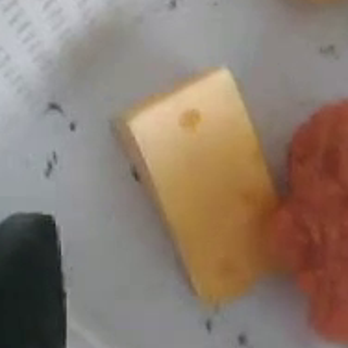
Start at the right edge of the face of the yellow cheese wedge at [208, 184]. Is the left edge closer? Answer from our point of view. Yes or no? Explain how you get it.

Normal (right, down, forward): [0.22, 0.26, -0.94]
Result: Yes

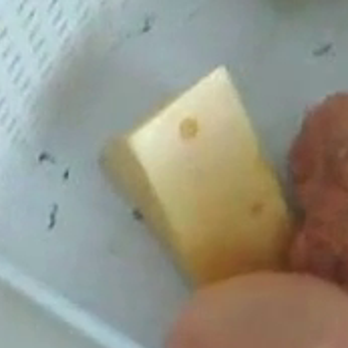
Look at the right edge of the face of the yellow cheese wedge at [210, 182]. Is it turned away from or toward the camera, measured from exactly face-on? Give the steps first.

Normal (right, down, forward): [0.35, 0.15, -0.93]
Result: Away

